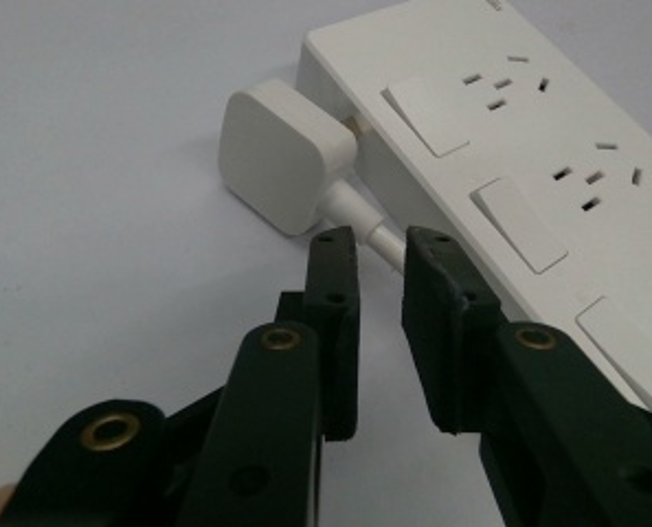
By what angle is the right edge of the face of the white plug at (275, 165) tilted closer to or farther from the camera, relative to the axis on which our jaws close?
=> 33 deg closer to the camera.
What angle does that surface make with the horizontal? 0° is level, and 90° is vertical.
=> 75 deg.
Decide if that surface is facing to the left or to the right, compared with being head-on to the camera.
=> To the left.
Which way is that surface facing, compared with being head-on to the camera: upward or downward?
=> Downward.
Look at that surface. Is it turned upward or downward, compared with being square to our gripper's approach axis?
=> Downward.
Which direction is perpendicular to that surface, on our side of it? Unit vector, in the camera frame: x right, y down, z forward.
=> (-0.57, 0.52, -0.63)
